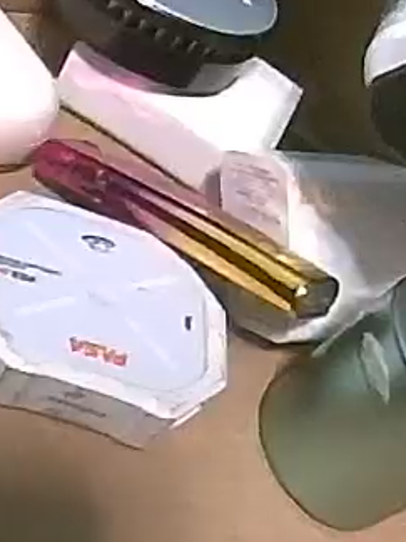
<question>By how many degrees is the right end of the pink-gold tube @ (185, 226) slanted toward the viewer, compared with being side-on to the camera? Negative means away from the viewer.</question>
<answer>25</answer>
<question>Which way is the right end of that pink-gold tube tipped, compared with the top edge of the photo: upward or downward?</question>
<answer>Down</answer>
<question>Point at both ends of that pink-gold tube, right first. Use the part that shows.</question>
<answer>(330, 309) and (34, 155)</answer>
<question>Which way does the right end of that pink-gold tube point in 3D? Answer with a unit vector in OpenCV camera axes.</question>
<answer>x=0.82, y=0.42, z=-0.39</answer>
